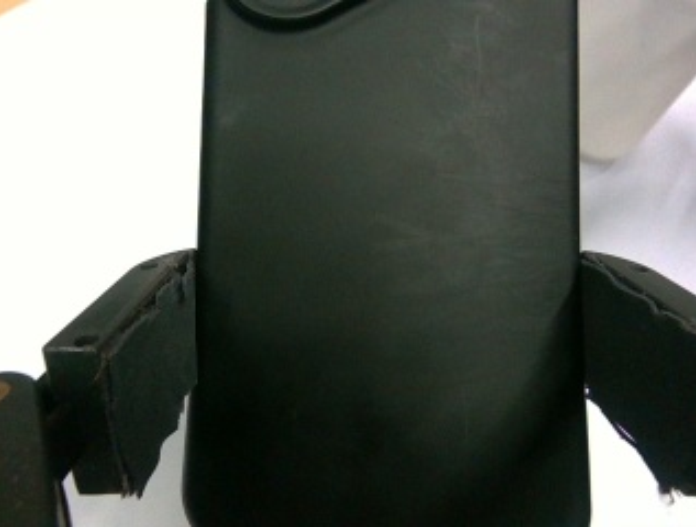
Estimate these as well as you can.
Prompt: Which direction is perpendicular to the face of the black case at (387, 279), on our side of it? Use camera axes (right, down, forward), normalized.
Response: [-0.03, -0.05, -1.00]

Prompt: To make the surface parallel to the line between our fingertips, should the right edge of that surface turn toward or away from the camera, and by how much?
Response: turn it away from the camera by 3°

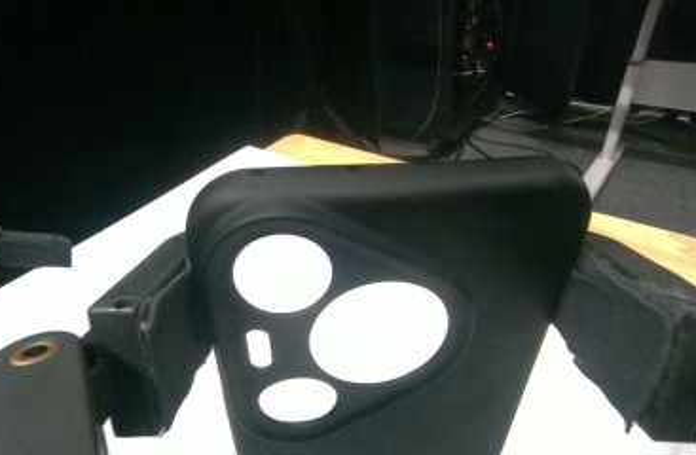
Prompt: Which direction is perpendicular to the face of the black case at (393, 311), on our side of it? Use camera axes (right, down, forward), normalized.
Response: [0.12, 0.40, -0.91]

